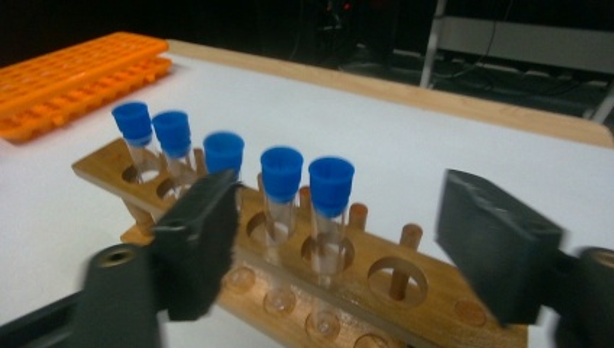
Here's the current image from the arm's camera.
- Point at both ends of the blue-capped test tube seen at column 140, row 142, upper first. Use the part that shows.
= column 127, row 102 and column 152, row 180
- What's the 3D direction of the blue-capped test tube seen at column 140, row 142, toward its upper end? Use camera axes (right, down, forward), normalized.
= [0.10, -0.74, -0.66]
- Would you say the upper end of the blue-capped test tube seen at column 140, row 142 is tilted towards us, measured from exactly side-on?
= Yes
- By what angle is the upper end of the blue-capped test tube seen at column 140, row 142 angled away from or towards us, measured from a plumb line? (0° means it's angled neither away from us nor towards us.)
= 5 degrees towards
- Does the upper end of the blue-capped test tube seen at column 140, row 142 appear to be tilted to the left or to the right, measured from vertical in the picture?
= Left
